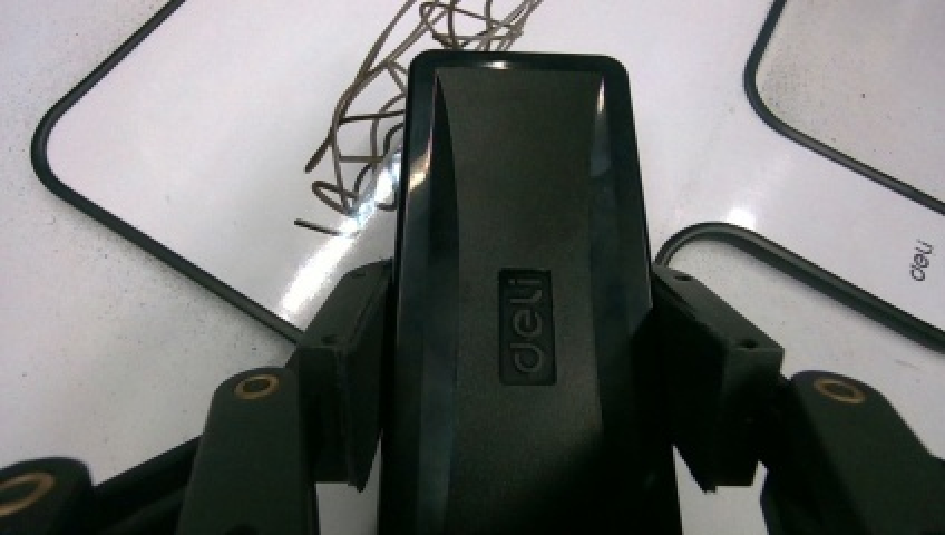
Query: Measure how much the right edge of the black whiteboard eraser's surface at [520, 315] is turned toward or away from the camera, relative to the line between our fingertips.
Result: away from the camera by 3°
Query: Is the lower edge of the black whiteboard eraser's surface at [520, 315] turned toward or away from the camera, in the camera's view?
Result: toward the camera
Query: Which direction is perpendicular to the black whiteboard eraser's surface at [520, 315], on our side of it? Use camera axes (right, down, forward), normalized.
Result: (0.05, -0.33, -0.94)
